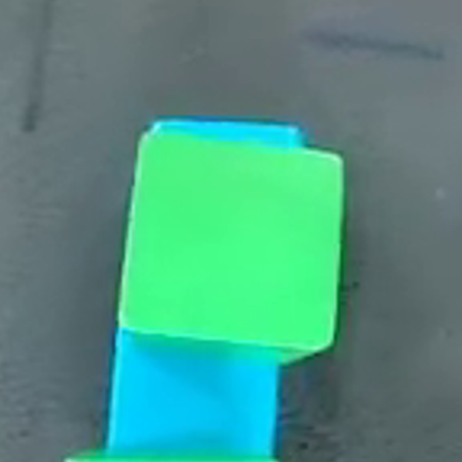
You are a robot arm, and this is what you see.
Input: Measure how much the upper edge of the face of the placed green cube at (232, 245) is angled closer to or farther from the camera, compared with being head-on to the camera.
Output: 12 deg farther.
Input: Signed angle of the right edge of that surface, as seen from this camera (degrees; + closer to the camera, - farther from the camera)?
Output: -3
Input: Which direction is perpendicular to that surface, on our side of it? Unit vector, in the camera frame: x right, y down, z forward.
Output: x=0.06, y=-0.23, z=-0.97
